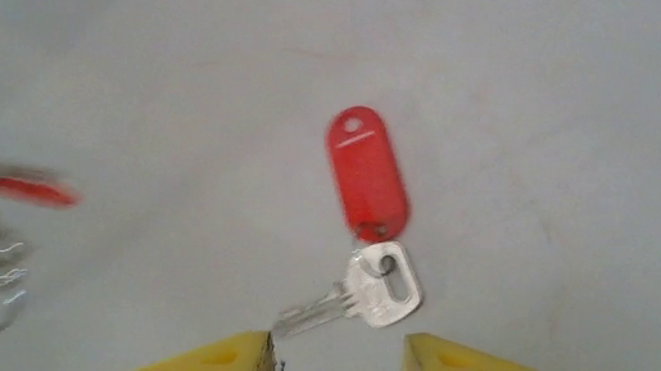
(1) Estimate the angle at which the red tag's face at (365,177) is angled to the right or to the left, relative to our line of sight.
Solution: To the left by 22°.
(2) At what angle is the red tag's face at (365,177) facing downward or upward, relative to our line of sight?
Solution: Upward by 15°.
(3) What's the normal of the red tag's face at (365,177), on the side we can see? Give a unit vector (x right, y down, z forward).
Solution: (-0.43, -0.23, -0.87)
